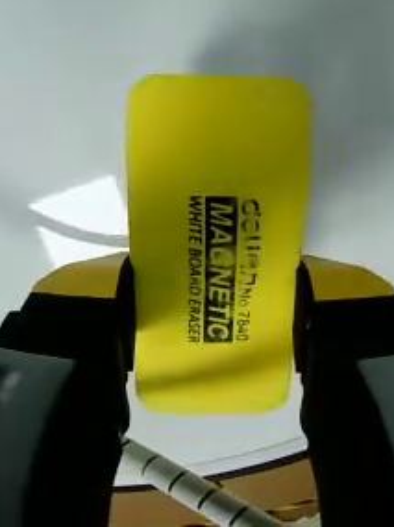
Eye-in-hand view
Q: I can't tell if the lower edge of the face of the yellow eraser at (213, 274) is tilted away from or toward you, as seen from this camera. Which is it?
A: away from me
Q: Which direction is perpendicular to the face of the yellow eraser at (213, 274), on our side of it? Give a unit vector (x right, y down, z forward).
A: x=-0.01, y=0.36, z=-0.93
